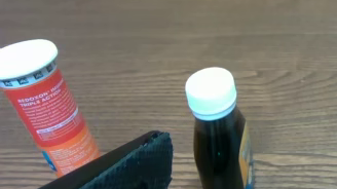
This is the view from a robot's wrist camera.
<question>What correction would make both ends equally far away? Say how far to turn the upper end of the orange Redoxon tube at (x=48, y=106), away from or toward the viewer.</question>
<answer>Turn it away from the viewer by 35 degrees.</answer>
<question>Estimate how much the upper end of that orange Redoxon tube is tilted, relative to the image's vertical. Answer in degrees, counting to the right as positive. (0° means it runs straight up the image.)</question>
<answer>-24</answer>
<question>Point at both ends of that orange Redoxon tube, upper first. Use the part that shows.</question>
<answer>(x=19, y=42) and (x=76, y=168)</answer>
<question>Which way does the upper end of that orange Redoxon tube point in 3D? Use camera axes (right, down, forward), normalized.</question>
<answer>(-0.17, -0.77, -0.61)</answer>
